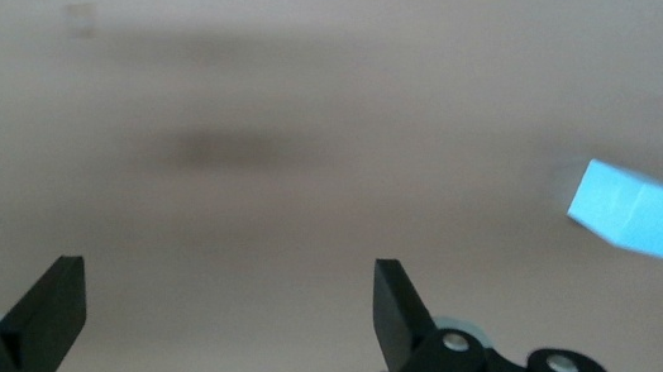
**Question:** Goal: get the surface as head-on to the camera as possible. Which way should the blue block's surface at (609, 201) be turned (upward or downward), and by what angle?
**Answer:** Turn it 11 deg downward.

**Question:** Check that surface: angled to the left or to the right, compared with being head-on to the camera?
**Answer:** To the left.

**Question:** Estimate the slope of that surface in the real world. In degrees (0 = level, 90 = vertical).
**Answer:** 86 deg.

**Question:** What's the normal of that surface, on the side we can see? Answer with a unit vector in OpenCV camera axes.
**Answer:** x=-0.90, y=-0.19, z=-0.39

